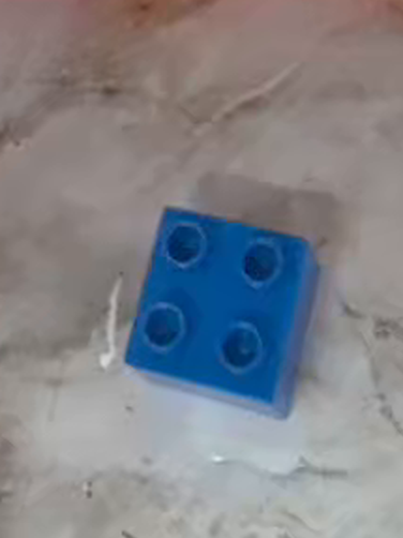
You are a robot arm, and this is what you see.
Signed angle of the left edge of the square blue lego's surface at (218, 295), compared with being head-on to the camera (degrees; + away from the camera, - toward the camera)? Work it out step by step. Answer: Normal (right, down, forward): x=-0.21, y=-0.25, z=-0.95
Result: 12
